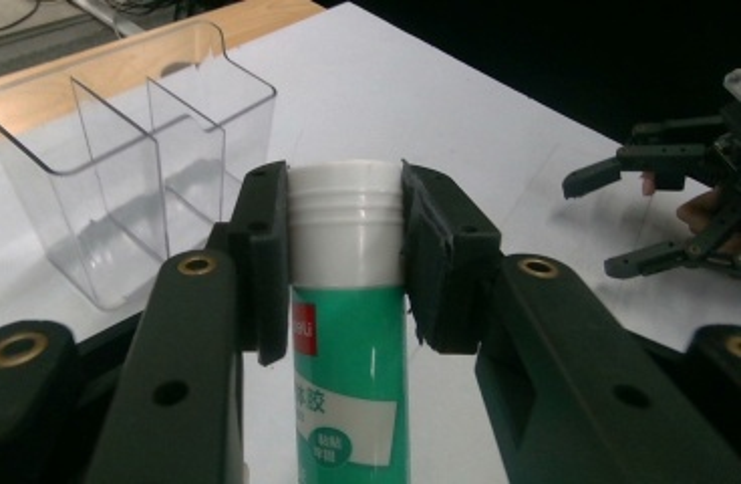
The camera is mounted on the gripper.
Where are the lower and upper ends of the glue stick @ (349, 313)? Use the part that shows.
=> (350, 483) and (348, 160)
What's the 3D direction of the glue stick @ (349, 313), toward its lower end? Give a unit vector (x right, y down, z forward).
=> x=0.01, y=1.00, z=-0.03
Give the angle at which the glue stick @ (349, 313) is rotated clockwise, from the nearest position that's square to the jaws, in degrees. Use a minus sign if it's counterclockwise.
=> 0
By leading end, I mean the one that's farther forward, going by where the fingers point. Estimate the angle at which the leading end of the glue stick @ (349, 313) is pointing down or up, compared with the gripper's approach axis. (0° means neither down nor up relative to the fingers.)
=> 71 degrees up
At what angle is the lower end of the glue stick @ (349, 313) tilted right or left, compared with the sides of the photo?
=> 0 degrees
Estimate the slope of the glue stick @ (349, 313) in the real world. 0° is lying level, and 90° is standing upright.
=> 37 degrees
